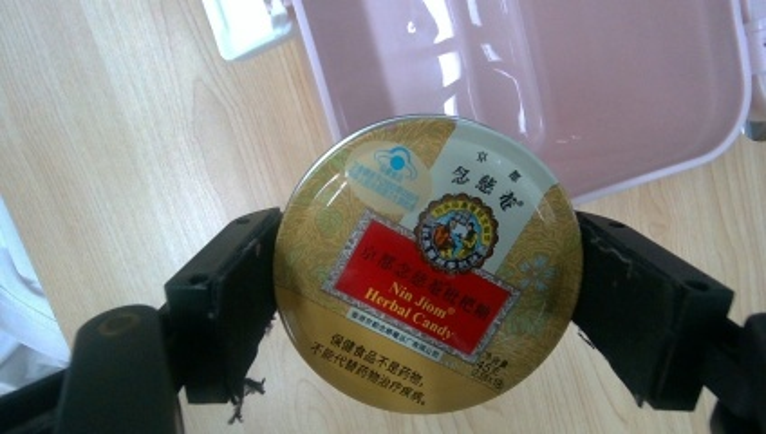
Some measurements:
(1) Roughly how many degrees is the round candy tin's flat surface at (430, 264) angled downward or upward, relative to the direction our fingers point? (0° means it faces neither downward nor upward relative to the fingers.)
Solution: upward by 8 deg
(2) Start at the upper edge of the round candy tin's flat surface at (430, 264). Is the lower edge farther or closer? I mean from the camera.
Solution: farther
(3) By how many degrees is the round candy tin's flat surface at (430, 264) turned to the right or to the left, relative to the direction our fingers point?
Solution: to the left by 1 deg
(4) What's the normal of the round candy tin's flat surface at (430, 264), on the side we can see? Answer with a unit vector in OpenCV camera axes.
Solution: (0.00, 0.18, -0.98)
